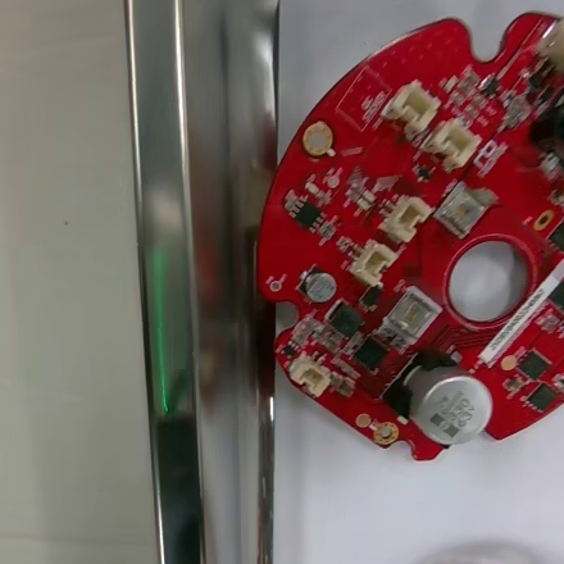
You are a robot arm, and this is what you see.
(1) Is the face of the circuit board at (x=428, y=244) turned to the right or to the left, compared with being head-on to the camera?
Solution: right
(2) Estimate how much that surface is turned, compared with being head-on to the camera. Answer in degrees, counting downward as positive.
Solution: 3
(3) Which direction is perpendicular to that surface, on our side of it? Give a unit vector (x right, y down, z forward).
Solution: (0.08, 0.10, -0.99)
